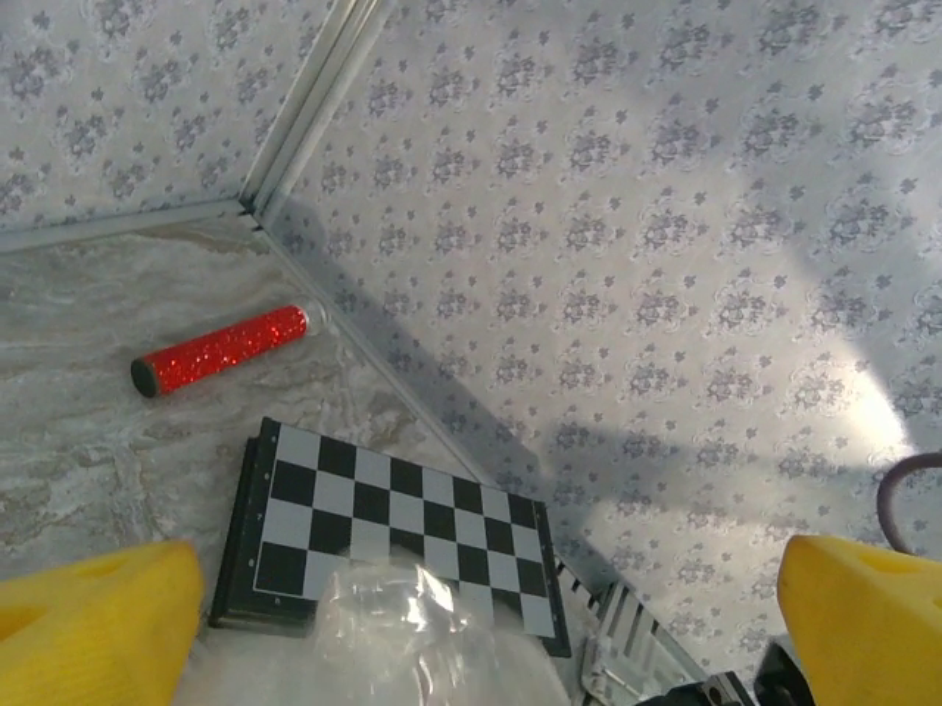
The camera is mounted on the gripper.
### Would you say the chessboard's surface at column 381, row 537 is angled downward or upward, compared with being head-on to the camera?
up

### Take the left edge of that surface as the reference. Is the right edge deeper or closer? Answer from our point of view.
deeper

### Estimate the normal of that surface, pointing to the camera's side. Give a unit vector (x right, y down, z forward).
[0.59, -0.58, -0.56]

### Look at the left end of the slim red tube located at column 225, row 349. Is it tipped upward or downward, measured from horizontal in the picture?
down

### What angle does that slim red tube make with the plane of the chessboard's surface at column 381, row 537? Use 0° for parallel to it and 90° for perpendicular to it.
0°

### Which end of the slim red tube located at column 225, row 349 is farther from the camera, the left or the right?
right

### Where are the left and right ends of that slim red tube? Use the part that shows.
column 134, row 384 and column 306, row 317

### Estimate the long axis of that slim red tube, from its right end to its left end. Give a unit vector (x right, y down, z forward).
[-0.47, 0.32, -0.82]

